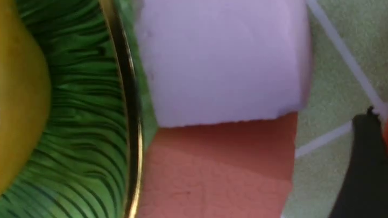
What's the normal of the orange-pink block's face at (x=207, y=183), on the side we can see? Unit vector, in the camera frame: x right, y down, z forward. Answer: (-0.28, 0.45, -0.85)
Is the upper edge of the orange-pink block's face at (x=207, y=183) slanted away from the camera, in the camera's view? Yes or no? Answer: no
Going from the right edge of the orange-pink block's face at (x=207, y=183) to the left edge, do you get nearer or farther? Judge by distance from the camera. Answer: farther
